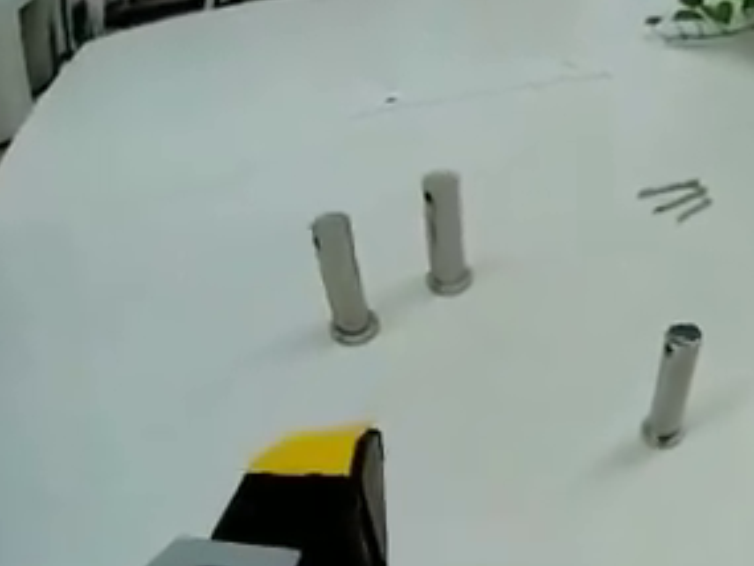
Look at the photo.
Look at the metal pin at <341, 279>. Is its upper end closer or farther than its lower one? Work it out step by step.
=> Ends: upper <327, 214>; lower <359, 343>
Axis, lower to upper (right, down, forward): [-0.15, -0.77, -0.62]
Result: closer
